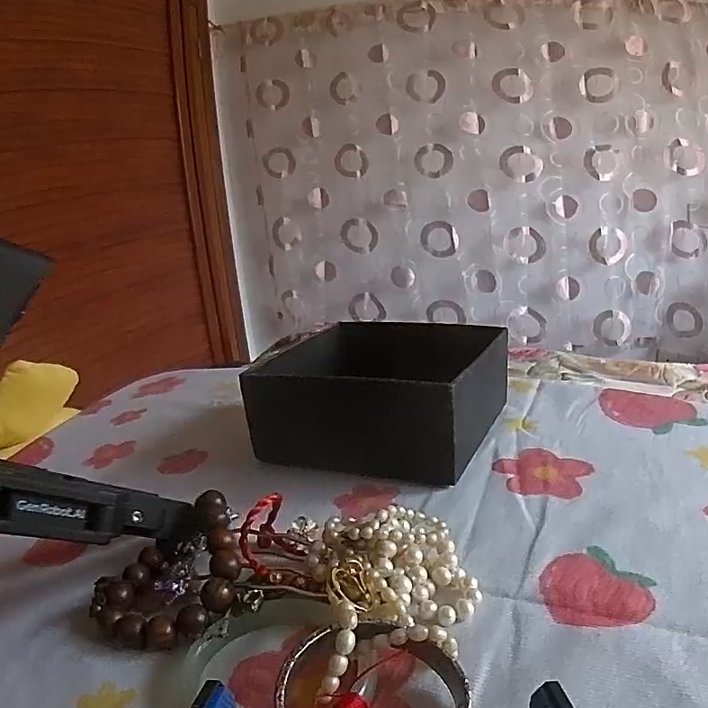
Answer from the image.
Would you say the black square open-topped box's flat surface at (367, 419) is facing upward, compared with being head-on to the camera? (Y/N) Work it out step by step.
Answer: Normal (right, down, forward): x=-0.41, y=0.29, z=-0.86
Result: N
